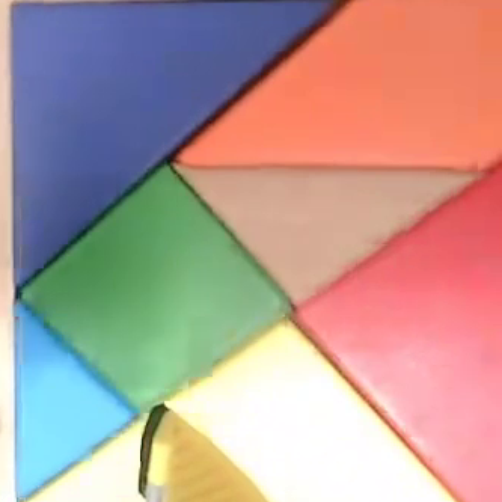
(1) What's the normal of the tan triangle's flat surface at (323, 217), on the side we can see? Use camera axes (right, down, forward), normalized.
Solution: x=0.16, y=0.34, z=-0.93
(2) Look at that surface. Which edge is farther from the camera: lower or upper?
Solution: lower
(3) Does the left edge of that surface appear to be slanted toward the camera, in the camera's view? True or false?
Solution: true
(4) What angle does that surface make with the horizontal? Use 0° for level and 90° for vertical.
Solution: 1 deg
